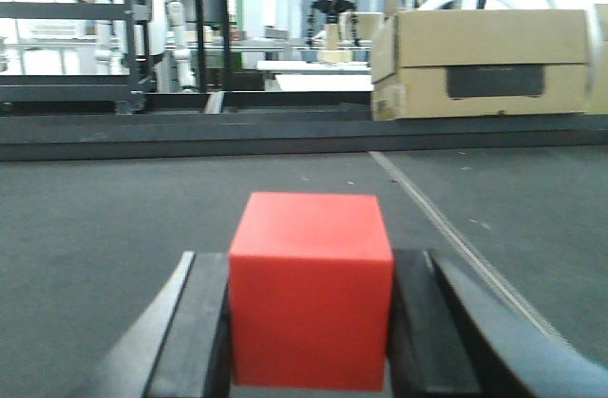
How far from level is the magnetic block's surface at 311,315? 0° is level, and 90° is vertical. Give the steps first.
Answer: Normal (right, down, forward): x=0.00, y=0.48, z=-0.88
Up: x=0.00, y=-0.92, z=-0.40
Result: 85 degrees
